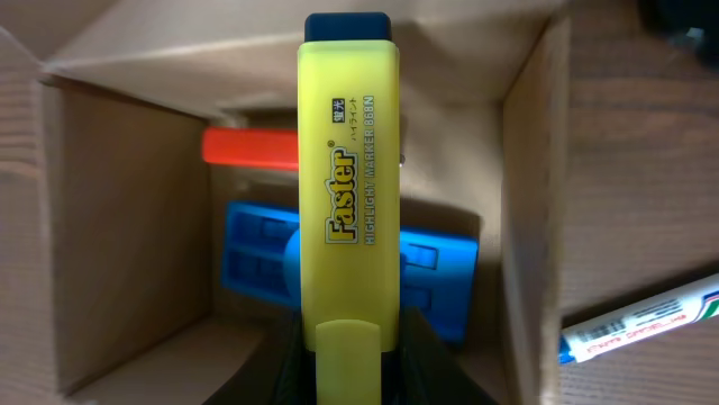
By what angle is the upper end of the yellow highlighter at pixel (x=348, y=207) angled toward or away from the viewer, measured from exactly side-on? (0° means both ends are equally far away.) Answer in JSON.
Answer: {"direction": "toward", "degrees": 2}
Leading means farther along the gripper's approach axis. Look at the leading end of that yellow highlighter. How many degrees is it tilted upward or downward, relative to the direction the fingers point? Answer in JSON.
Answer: {"direction": "up", "degrees": 66}
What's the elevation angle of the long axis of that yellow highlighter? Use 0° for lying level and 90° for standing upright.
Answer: 2 degrees
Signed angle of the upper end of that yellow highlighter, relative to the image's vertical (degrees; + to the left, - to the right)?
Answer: 1
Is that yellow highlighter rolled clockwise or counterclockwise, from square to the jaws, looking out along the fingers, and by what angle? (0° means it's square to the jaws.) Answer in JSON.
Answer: {"direction": "CCW", "degrees": 1}
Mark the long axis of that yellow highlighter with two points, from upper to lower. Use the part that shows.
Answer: (x=346, y=13) and (x=350, y=404)
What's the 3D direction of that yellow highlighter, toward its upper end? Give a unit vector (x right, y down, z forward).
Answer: x=-0.01, y=-1.00, z=-0.01
